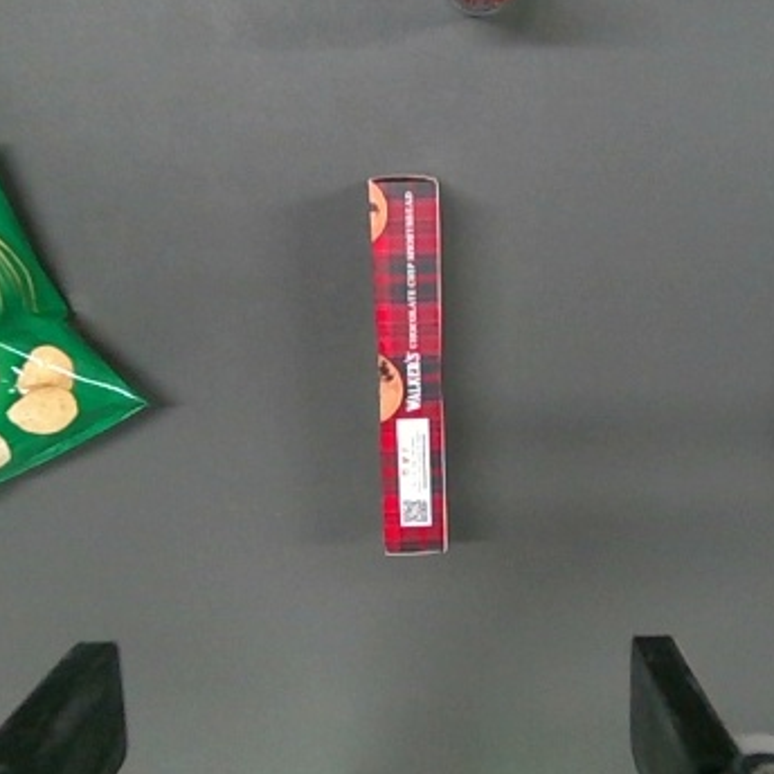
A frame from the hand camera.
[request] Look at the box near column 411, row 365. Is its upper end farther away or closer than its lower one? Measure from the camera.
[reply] Closer
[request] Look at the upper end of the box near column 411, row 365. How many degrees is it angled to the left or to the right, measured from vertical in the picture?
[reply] 1° left
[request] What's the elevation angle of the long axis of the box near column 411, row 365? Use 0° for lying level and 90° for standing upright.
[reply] 0°
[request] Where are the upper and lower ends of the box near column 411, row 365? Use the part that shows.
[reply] column 408, row 177 and column 415, row 553
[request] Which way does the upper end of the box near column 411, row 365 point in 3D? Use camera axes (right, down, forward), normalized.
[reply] (-0.03, -0.97, -0.24)
